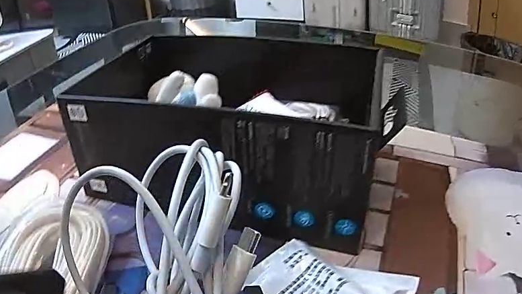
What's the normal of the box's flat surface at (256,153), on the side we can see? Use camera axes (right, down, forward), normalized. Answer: [-0.29, 0.49, -0.82]
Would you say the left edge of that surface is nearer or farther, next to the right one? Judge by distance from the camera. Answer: Farther
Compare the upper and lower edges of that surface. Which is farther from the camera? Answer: Lower
